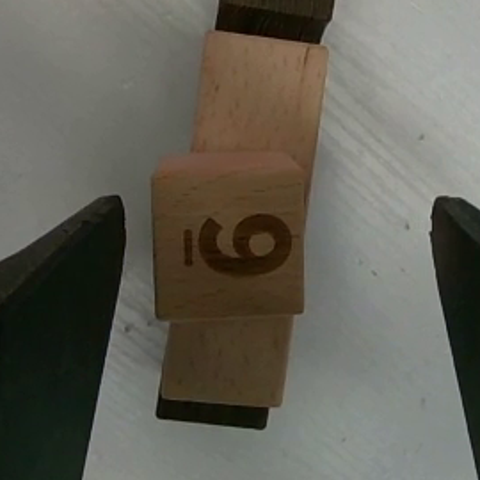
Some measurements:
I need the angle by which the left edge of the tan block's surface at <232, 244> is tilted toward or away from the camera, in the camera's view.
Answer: Away from the camera by 1 degree.
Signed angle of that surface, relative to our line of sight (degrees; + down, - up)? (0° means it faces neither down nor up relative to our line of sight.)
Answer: 14
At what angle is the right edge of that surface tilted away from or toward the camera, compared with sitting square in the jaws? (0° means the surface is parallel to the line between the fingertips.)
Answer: Away from the camera by 4 degrees.
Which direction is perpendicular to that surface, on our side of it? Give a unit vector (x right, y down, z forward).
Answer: (-0.01, 0.24, -0.97)
